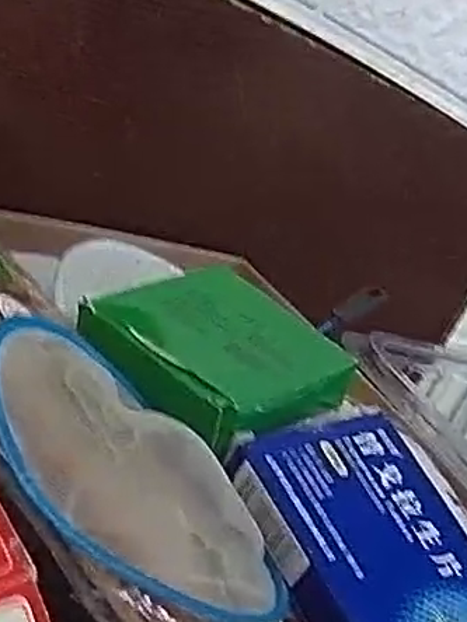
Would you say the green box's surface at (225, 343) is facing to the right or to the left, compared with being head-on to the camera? Right.
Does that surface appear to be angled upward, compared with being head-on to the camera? Yes.
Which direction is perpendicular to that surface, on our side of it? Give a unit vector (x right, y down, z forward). [0.42, -0.80, -0.42]
